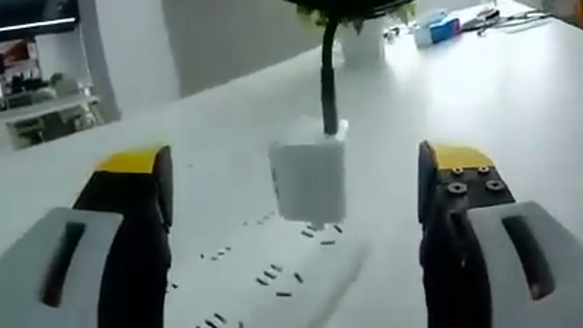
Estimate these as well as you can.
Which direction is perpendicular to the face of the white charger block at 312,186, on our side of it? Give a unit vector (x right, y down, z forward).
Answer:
x=-0.26, y=0.45, z=-0.85
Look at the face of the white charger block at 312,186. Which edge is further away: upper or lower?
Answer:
The lower edge
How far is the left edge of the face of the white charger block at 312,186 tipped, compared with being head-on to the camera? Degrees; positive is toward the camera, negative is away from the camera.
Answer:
-13
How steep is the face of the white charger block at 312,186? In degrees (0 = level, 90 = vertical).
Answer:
87°
